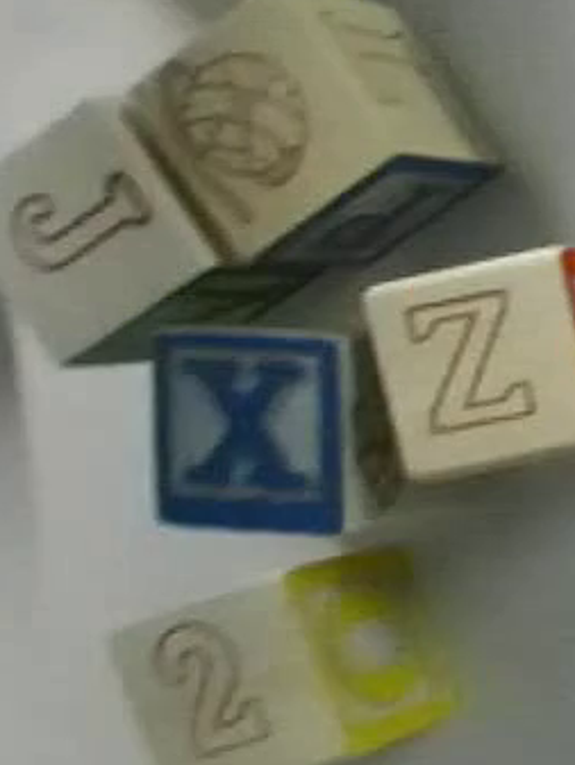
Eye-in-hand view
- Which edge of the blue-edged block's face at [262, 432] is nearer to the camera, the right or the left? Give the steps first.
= Normal (right, down, forward): [-0.56, 0.07, -0.83]
Result: Right
